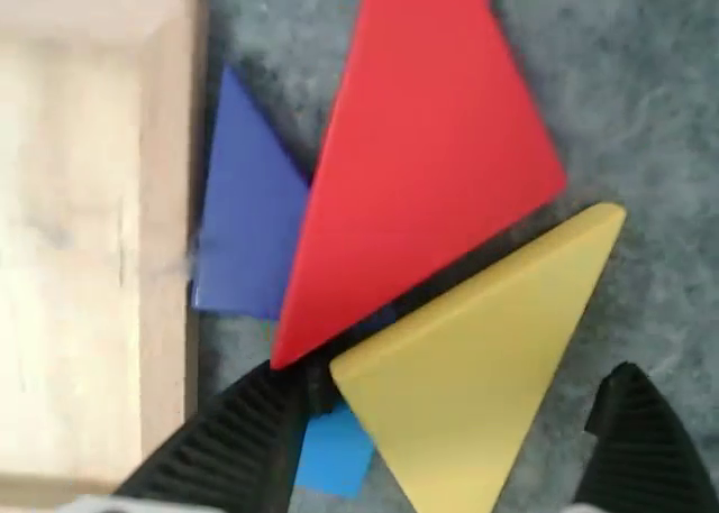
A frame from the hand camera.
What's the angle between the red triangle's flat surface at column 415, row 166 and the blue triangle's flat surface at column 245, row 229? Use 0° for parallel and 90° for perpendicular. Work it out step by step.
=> Normal (right, down, forward): x=0.15, y=0.27, z=-0.95
Other normal: x=0.05, y=0.22, z=-0.97
Result: 7 degrees
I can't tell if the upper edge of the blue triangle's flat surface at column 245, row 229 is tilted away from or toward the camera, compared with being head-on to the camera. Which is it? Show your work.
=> Normal (right, down, forward): x=0.05, y=0.22, z=-0.97
Result: Toward
